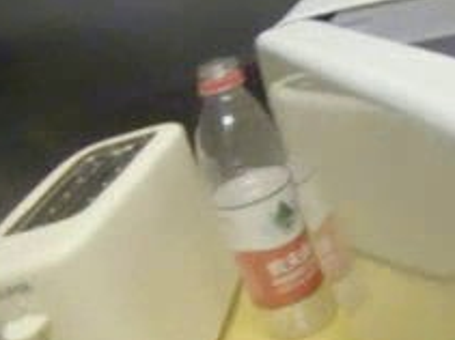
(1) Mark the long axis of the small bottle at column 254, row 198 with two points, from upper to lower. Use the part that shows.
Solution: column 214, row 59 and column 309, row 334
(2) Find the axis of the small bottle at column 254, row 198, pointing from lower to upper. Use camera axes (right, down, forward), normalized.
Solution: x=-0.31, y=-0.94, z=-0.12
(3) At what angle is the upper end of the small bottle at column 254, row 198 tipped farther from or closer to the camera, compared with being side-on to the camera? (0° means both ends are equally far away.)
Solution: closer by 11°
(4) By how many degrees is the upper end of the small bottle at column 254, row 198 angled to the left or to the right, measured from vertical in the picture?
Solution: left by 19°
